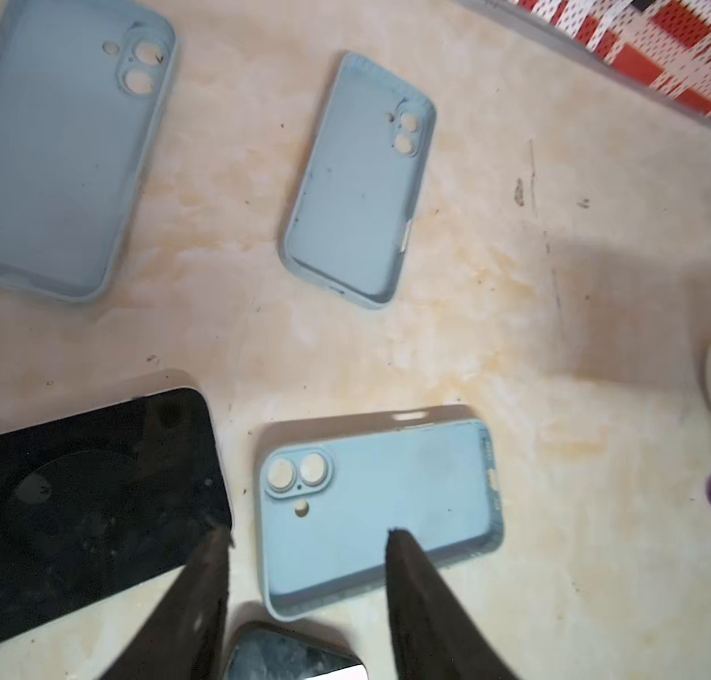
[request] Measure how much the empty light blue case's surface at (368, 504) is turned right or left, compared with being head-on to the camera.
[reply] 30 degrees right
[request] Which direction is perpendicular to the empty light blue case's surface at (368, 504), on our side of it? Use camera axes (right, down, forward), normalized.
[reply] x=0.47, y=-0.17, z=-0.87
